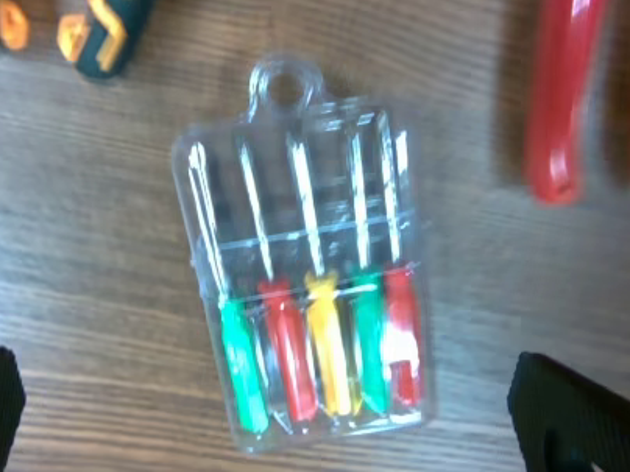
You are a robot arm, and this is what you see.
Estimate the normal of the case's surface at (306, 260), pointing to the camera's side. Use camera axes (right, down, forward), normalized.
x=0.11, y=0.33, z=-0.94
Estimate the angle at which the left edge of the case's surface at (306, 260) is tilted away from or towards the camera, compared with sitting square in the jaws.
towards by 1°
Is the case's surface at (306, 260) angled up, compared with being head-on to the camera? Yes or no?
no
